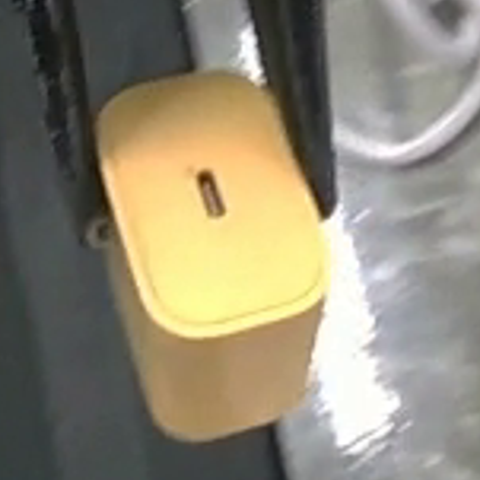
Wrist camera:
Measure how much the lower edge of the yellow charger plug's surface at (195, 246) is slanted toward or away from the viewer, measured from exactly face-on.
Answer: toward by 27 degrees
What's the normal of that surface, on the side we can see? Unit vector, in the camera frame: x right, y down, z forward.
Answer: x=0.03, y=-0.46, z=-0.89
